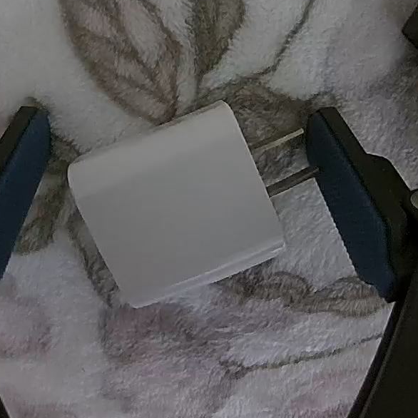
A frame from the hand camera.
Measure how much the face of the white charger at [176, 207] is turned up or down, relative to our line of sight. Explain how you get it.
Normal (right, down, forward): [0.16, 0.15, -0.98]
Result: 9 degrees down
